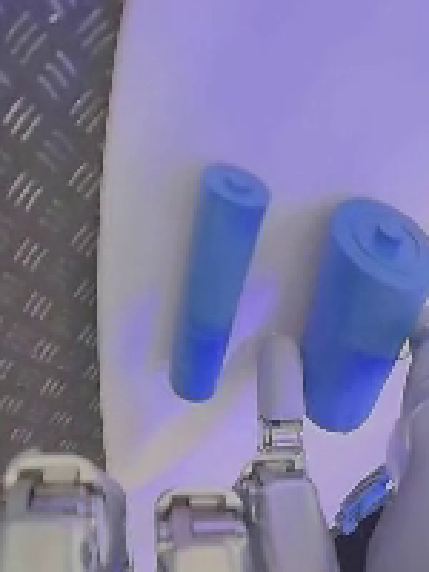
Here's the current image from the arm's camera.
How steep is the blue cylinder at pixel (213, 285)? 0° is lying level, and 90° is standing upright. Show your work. Ends: lower (189, 400); upper (243, 170)
Axis, upper to lower (right, down, forward): (-0.23, 0.79, 0.57)
Up: (0.38, 0.59, -0.71)
Result: 1°
